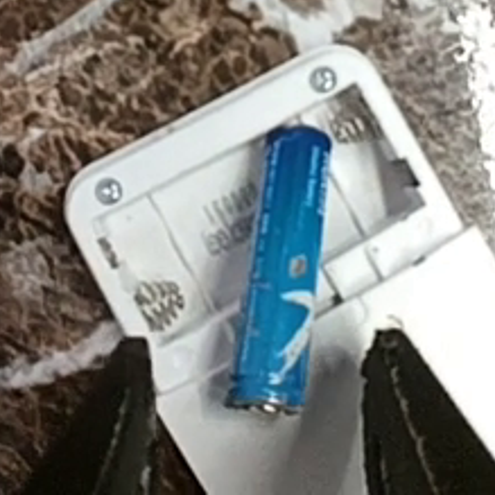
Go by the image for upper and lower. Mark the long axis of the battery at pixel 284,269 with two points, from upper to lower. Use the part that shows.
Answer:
302,126 and 265,412
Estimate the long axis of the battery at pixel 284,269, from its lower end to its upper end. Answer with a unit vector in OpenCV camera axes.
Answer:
x=0.14, y=-0.94, z=0.31
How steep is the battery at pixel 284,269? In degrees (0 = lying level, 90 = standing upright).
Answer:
22°
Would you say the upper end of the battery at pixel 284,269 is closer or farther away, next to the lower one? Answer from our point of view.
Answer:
Farther away
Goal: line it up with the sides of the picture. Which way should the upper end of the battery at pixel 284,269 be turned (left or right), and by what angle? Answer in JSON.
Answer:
{"turn": "left", "degrees": 7}
